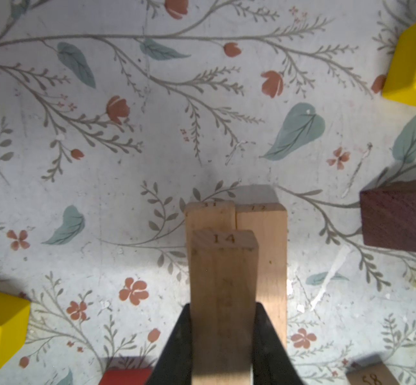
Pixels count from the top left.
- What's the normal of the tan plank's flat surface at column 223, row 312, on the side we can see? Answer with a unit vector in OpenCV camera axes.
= x=-0.06, y=0.23, z=-0.97
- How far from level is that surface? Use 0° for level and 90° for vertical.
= 3°
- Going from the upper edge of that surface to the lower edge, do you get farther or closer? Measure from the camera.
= farther
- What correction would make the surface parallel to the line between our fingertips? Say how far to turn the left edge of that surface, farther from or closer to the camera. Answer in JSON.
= {"turn": "none", "degrees": 0}
